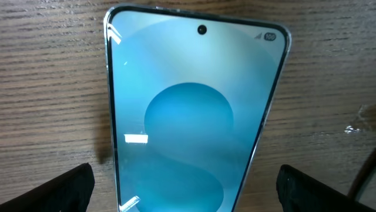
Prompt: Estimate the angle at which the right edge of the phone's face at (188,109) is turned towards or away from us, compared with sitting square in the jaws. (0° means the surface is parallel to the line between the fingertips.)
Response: Away from us by 4 deg.

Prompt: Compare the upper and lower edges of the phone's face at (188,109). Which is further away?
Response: The lower edge.

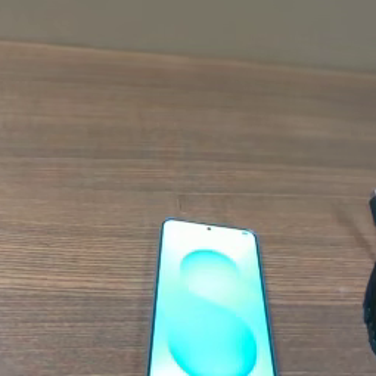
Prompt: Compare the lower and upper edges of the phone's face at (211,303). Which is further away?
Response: The upper edge.

